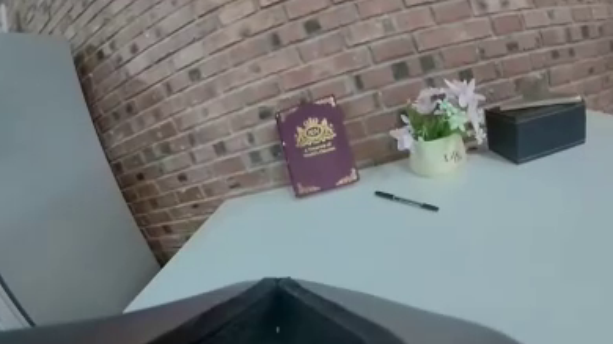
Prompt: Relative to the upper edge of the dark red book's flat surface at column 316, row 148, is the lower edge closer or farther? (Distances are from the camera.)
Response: Closer.

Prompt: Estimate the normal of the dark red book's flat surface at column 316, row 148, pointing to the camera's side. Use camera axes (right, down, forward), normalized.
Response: [-0.14, -0.08, -0.99]

